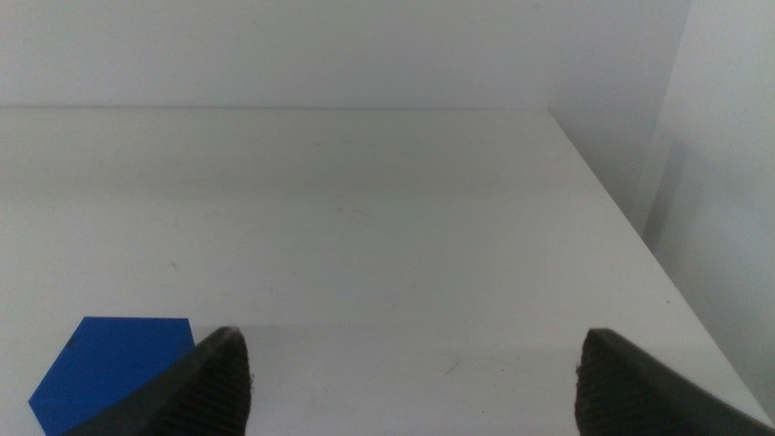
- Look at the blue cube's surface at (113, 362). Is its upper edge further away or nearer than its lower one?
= Further away.
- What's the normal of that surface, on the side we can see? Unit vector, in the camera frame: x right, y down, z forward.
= [0.01, -0.84, -0.54]
